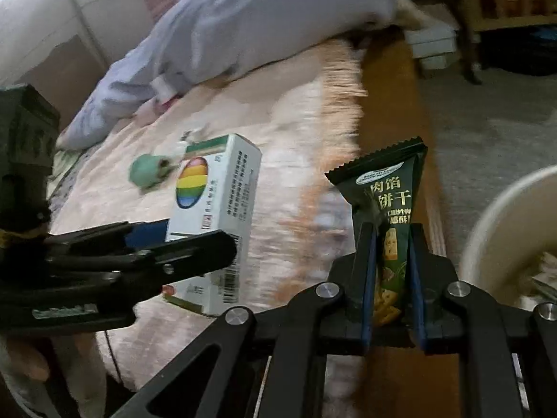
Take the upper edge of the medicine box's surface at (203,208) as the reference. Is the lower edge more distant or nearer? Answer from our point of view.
Nearer.
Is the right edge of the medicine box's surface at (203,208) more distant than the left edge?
No.
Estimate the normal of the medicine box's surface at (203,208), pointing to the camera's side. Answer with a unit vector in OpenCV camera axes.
[-0.61, -0.25, -0.75]
